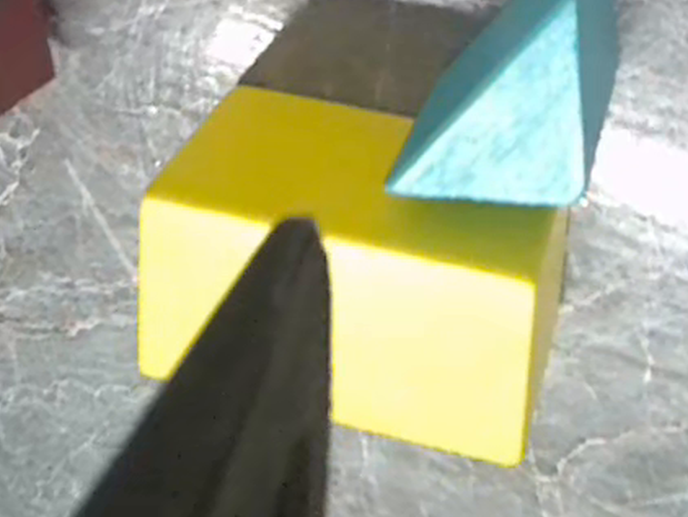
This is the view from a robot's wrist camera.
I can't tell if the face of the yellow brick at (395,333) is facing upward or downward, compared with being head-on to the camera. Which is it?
down
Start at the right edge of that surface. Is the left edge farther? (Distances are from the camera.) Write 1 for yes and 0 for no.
1
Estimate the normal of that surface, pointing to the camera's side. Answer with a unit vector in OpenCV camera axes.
(-0.33, 0.59, -0.74)
